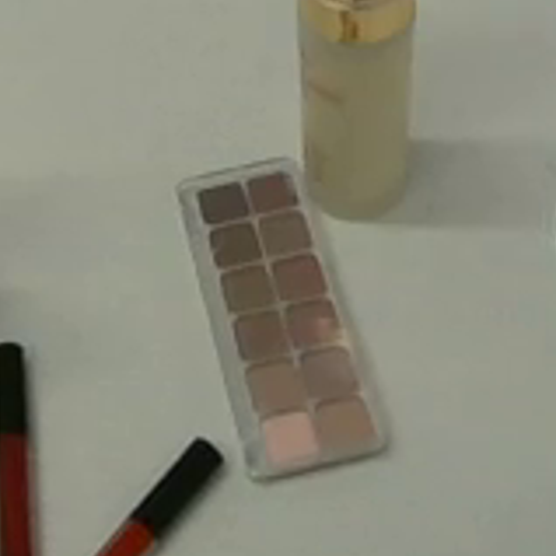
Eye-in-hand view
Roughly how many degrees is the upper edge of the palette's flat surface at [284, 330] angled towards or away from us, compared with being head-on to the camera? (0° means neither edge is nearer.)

28 deg away from us

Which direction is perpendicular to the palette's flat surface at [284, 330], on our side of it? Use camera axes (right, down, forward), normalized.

[-0.04, -0.50, -0.87]

